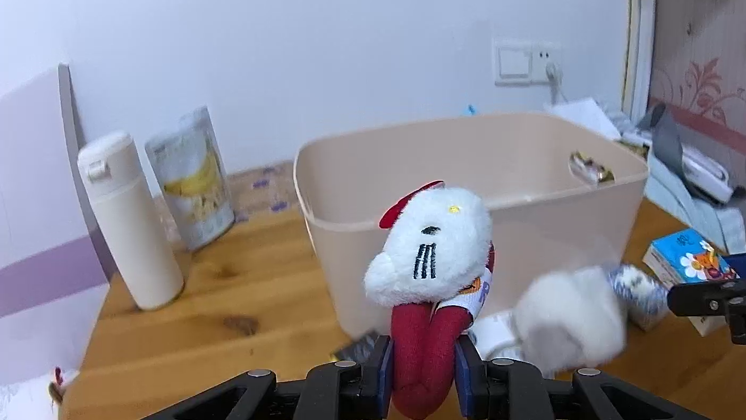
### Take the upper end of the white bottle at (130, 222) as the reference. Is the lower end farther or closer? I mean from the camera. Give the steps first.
Ends: lower (165, 305); upper (103, 136)
Axis, upper to lower (right, down, forward): [0.07, 0.88, 0.48]
Result: farther

